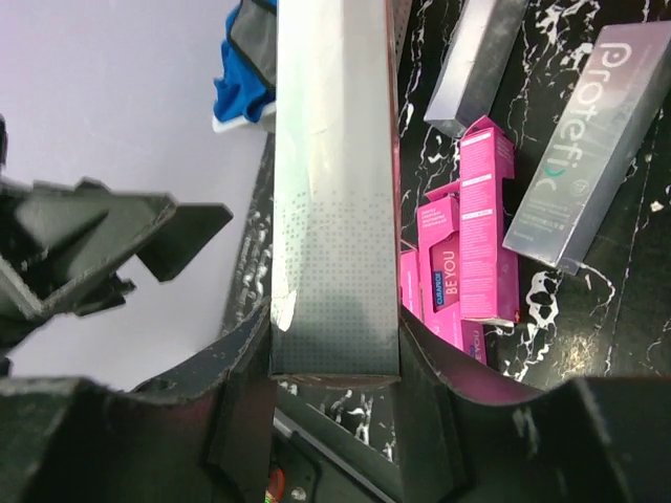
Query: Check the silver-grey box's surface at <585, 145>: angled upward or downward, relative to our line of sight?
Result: Up.
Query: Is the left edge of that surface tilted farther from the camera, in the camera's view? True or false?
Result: True.
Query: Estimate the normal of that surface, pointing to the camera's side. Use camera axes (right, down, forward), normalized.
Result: x=-0.74, y=-0.20, z=-0.64
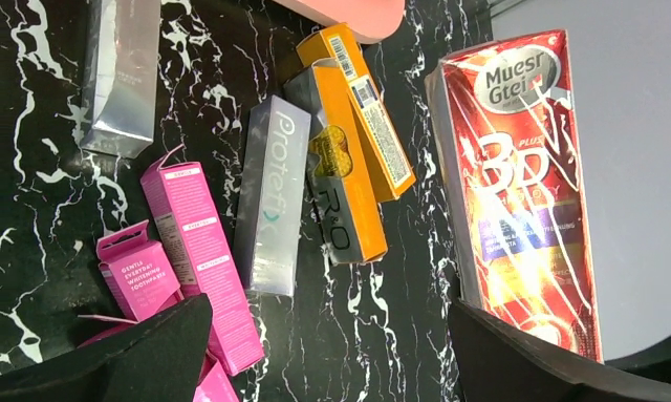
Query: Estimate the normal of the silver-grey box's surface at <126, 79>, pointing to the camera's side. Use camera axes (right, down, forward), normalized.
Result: x=0.67, y=-0.18, z=-0.72
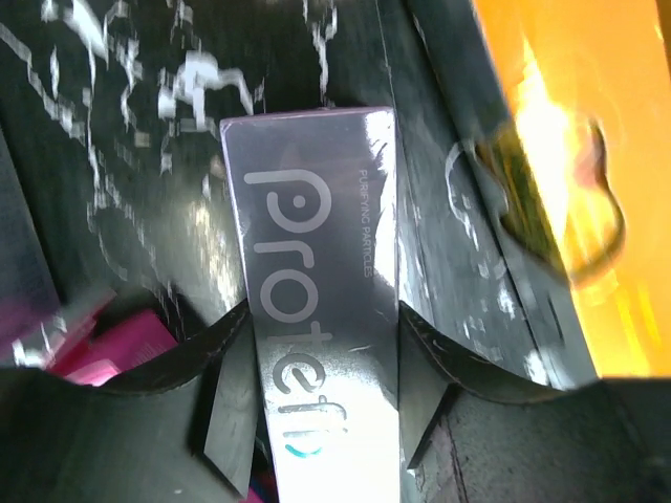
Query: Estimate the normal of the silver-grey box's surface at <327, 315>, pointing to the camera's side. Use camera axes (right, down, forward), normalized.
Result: x=0.02, y=0.33, z=-0.95
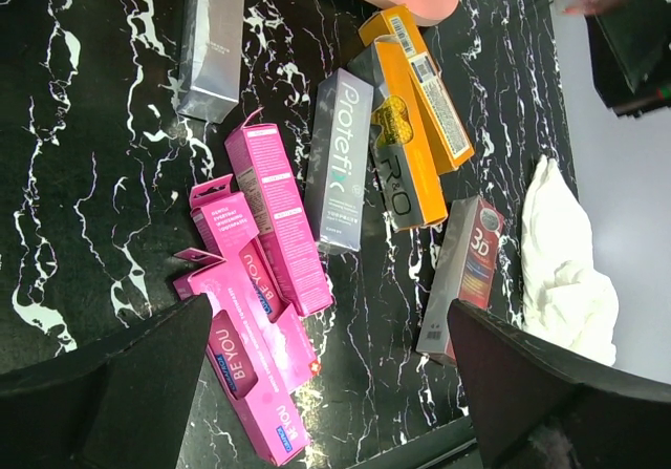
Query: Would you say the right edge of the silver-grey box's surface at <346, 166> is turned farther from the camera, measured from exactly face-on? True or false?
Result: True.
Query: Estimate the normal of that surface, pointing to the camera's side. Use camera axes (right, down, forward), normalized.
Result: x=0.58, y=-0.15, z=-0.80
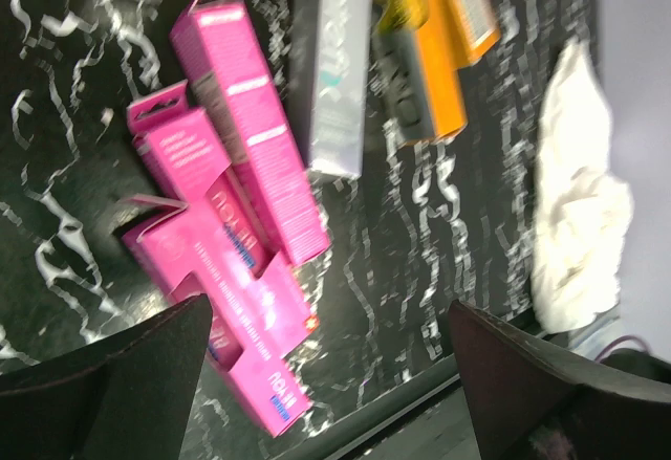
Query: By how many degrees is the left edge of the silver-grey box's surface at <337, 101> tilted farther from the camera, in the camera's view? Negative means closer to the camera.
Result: -39
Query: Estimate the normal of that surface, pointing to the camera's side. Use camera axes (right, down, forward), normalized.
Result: x=0.62, y=0.02, z=-0.79
